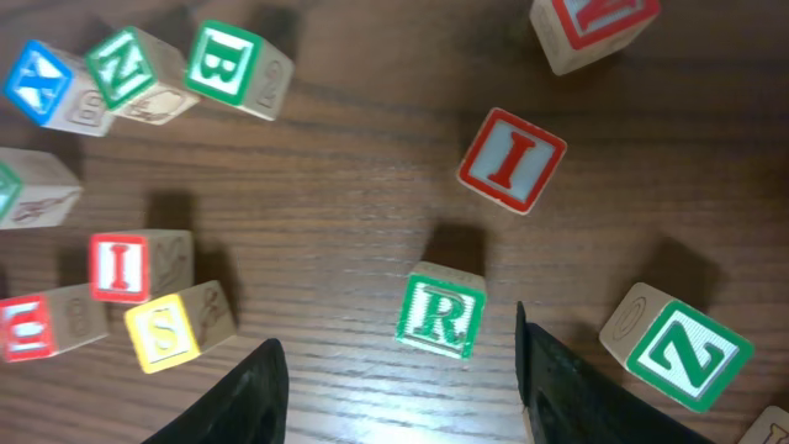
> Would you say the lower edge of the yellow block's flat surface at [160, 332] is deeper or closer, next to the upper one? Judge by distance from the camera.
Deeper
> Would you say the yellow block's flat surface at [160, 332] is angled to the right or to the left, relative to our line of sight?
Left
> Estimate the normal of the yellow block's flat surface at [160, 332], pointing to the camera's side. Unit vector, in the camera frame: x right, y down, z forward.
[-0.17, 0.08, -0.98]
